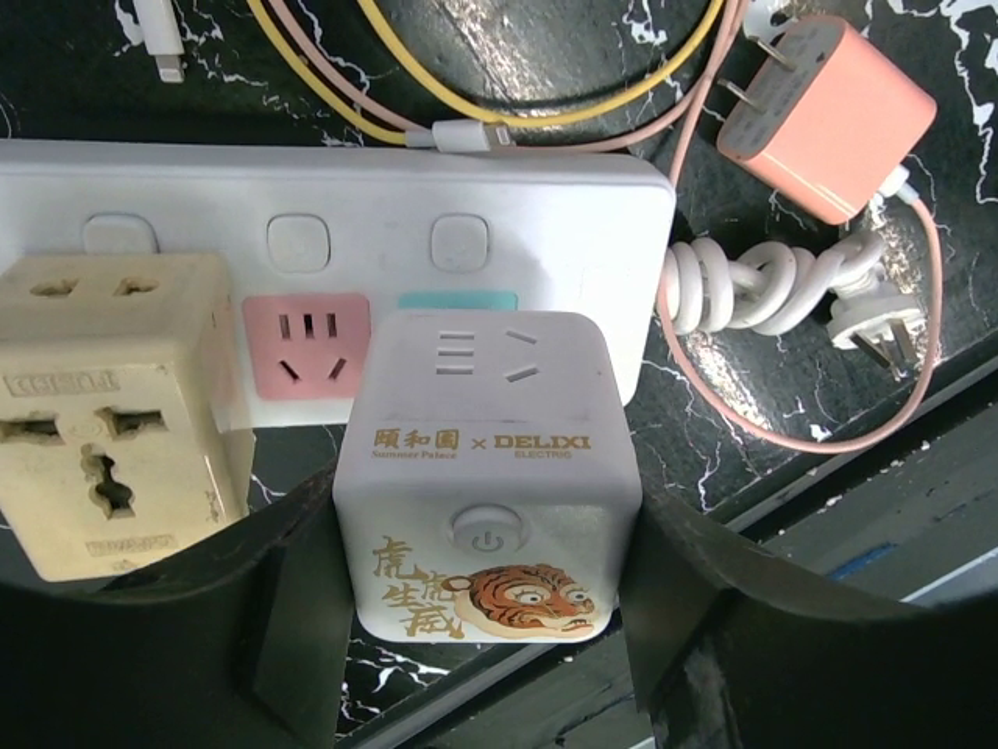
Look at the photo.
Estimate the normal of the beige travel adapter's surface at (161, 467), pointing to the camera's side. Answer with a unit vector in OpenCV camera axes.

(0.21, 0.56, -0.80)

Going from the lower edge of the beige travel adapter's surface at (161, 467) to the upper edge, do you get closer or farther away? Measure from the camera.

closer

